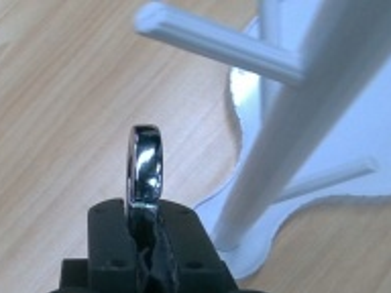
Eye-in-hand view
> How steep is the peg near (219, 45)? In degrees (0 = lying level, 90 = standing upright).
34 degrees
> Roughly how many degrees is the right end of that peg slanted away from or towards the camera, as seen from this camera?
41 degrees away
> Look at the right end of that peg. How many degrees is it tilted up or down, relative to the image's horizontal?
18 degrees down
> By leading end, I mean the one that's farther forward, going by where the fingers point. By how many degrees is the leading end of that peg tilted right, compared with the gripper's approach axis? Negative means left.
61
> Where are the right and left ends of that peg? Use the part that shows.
(306, 72) and (135, 18)
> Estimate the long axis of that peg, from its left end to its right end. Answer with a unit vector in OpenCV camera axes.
[0.75, 0.13, 0.65]
